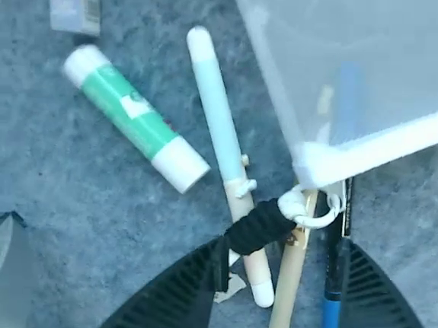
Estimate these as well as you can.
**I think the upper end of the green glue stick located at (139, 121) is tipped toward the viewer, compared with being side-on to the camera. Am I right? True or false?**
False

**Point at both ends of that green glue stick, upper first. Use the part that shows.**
(73, 51) and (196, 182)

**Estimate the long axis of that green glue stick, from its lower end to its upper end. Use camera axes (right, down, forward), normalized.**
x=-0.68, y=-0.73, z=0.13

